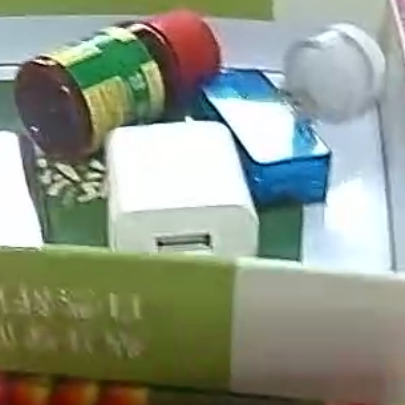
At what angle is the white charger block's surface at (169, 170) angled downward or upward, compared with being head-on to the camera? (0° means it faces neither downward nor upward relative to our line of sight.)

57° upward

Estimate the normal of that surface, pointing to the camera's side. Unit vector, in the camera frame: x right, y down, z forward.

[0.01, -0.82, -0.58]

